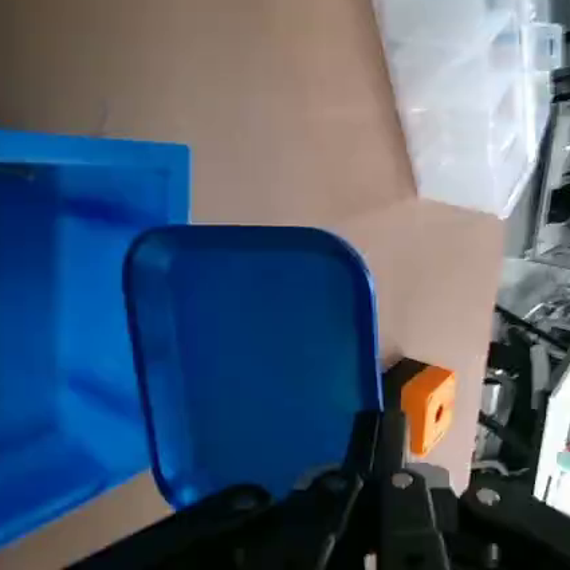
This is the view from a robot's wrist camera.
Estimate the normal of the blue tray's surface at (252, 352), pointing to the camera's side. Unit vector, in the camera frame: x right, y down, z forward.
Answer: (-0.33, 0.24, -0.91)
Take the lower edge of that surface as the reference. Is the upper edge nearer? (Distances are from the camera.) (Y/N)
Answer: Y
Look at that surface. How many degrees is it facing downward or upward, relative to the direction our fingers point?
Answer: down by 4°
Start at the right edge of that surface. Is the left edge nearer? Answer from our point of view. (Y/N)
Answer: N
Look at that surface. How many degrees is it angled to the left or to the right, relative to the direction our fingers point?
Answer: left by 5°
